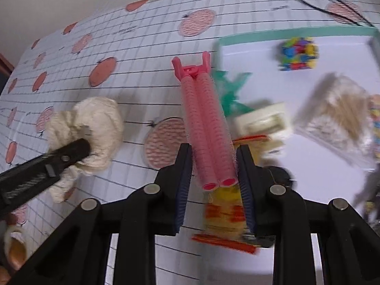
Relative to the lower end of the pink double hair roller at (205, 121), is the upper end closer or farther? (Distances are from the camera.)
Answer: farther
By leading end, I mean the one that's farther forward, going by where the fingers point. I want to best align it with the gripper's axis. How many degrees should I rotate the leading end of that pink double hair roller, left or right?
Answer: turn it 14 degrees right
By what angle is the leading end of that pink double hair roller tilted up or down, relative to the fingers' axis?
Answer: 26 degrees up
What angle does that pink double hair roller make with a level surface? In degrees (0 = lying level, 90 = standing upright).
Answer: 12 degrees
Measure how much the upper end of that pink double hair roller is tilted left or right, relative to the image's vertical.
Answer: 14 degrees left
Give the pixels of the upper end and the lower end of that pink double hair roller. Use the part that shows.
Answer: (189, 54) and (222, 188)
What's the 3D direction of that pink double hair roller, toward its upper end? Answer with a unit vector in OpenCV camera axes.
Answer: x=-0.14, y=-0.81, z=0.57
